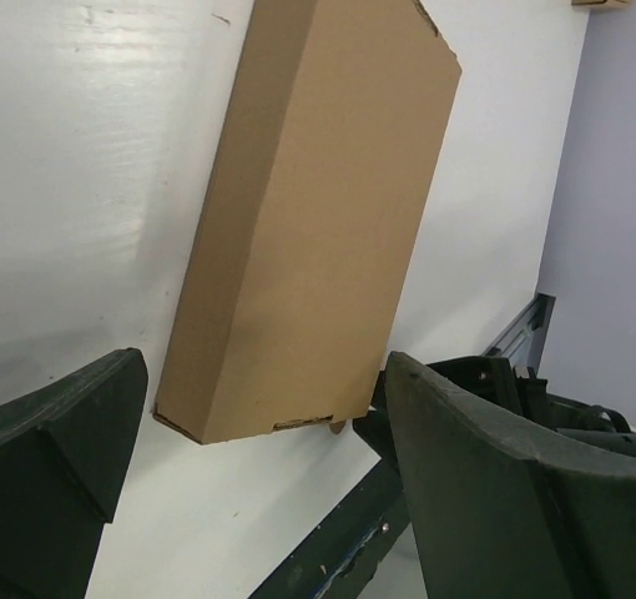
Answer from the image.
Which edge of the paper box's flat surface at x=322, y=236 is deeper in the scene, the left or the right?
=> The right edge
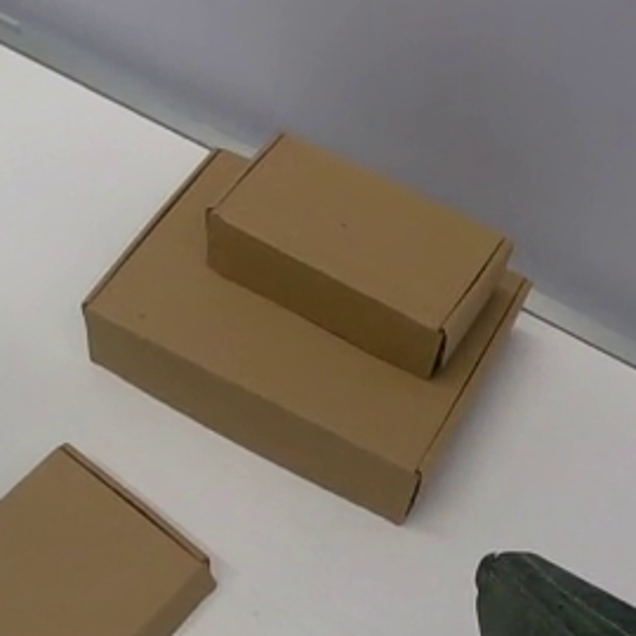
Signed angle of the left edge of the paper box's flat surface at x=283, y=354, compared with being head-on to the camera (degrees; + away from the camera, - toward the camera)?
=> -2
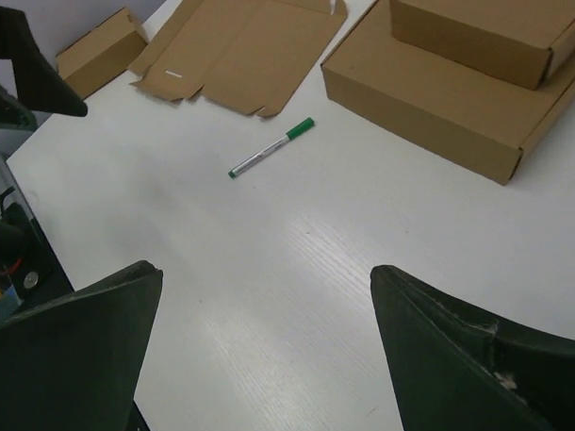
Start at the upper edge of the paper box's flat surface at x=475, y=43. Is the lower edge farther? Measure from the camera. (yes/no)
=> Yes
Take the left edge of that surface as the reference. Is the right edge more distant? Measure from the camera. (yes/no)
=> No
